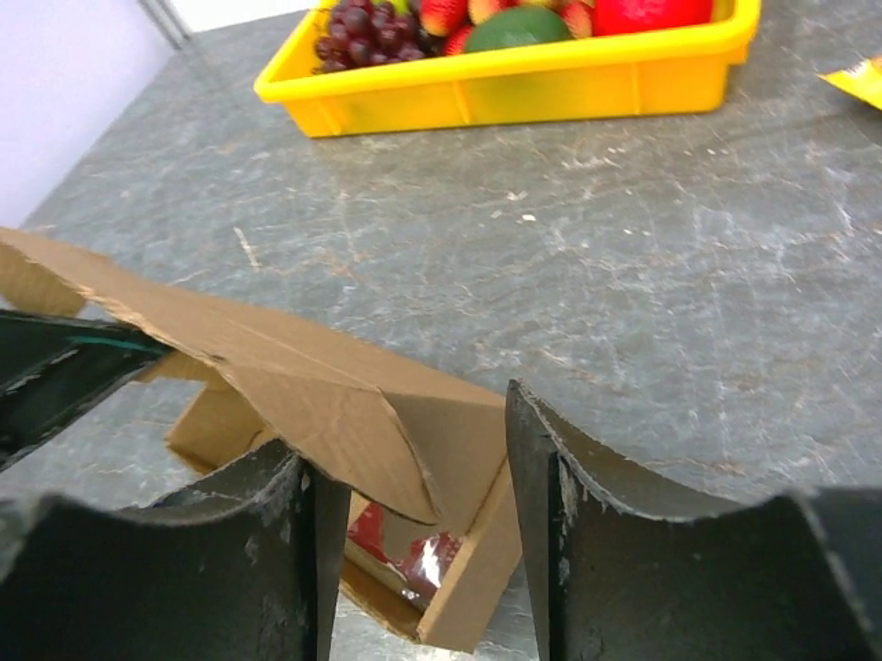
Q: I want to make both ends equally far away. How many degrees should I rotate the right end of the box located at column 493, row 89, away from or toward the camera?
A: Turn it away from the camera by 27 deg.
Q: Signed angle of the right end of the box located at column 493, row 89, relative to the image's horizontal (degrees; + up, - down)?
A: 5
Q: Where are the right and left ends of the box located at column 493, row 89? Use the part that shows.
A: column 751, row 70 and column 258, row 109
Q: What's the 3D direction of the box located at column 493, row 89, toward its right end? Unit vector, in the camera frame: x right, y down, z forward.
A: [0.88, 0.13, -0.46]
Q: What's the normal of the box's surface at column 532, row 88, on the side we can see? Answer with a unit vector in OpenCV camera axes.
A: [-0.27, 0.92, -0.29]
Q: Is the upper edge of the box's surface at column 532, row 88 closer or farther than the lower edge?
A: Closer.
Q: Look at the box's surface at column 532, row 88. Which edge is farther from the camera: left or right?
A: The left edge.
